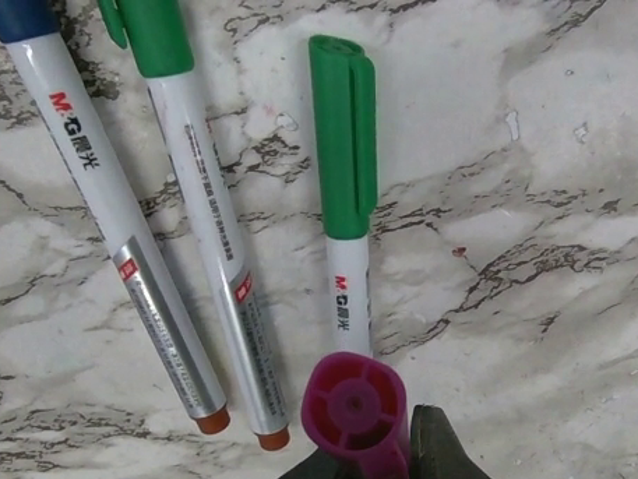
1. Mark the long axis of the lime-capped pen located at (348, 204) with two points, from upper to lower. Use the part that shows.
(342, 35) and (353, 356)
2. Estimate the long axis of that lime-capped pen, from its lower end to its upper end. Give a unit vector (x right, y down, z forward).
[-0.05, -0.91, -0.40]
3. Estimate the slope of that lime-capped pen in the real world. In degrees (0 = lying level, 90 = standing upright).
1°
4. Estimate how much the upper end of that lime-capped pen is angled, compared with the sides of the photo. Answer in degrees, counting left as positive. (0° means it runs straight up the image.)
2
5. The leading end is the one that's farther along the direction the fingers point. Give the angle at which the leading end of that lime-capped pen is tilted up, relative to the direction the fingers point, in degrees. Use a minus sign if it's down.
73
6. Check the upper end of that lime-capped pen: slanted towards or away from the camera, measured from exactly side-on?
Towards
